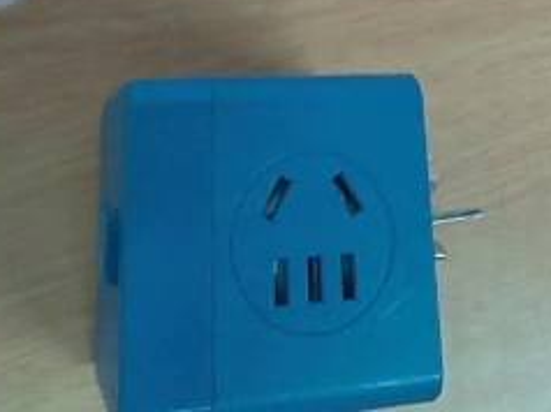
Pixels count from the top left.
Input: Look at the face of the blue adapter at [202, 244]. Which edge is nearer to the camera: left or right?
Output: Left.
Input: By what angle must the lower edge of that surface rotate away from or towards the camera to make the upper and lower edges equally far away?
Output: Turn it 2° towards the camera.
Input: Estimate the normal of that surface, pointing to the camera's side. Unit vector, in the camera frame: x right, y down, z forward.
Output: x=0.22, y=0.01, z=-0.97
